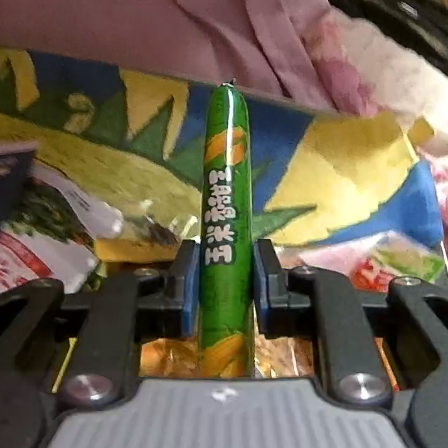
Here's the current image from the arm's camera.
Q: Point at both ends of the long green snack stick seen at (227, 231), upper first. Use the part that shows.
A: (229, 85) and (224, 377)
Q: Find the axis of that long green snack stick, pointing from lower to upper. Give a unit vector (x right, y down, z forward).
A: [0.02, -0.88, 0.47]
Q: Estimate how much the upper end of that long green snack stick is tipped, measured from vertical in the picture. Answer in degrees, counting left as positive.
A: -1
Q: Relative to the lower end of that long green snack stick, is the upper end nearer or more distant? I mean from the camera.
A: more distant
